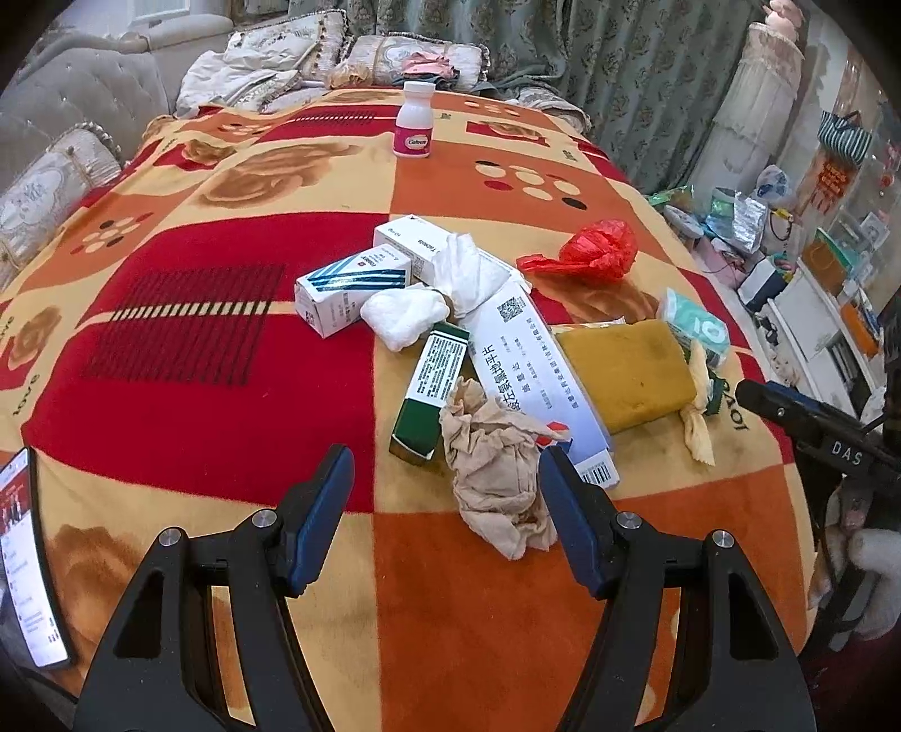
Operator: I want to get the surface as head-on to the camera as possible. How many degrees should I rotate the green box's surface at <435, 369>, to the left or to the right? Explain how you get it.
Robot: Normal (right, down, forward): [0.16, -0.56, -0.81]
Result: turn it left by 8 degrees
